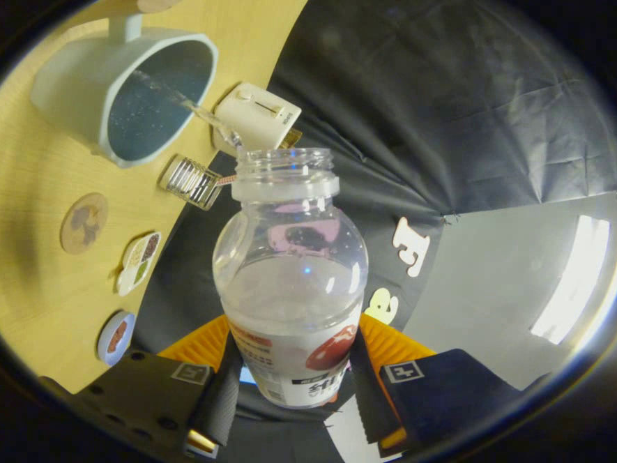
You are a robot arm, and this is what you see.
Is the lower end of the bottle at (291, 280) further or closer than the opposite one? Further.
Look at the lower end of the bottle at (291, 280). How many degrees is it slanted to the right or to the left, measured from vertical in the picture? Right by 4 degrees.
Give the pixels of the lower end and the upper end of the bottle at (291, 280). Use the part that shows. (303, 408) and (283, 149)
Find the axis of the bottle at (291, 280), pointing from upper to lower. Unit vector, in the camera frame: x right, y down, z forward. x=0.05, y=0.99, z=0.09
